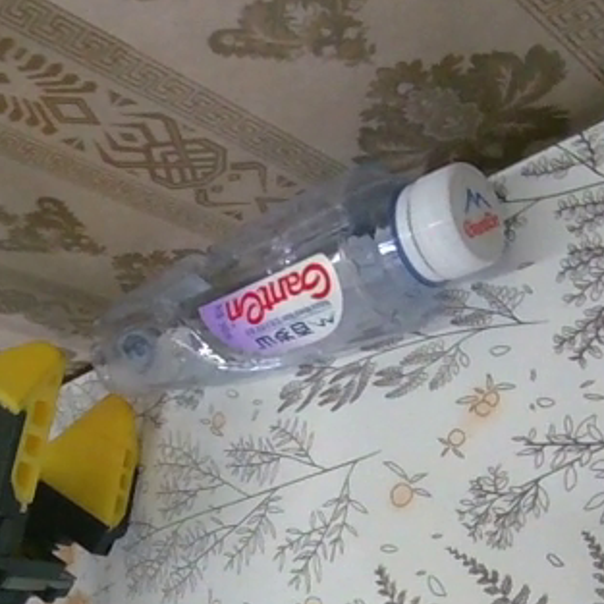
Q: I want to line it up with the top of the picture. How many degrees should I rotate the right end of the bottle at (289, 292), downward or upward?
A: turn it downward by 21°
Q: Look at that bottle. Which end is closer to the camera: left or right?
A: the right end
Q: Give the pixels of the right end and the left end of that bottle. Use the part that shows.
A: (502, 209) and (95, 367)
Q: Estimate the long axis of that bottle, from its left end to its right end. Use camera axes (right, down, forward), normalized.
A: x=0.71, y=-0.25, z=-0.65
